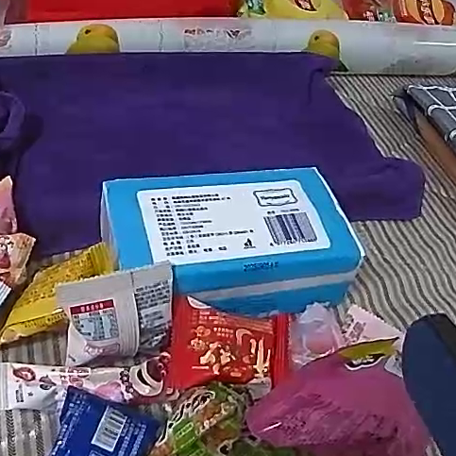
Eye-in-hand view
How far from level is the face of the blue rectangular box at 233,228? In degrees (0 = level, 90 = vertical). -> 1°
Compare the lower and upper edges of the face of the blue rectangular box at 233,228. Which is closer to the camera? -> Lower
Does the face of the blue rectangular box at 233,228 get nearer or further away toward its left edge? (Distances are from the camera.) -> Nearer
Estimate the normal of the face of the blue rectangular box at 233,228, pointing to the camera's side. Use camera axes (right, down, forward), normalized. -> x=0.18, y=-0.68, z=-0.71
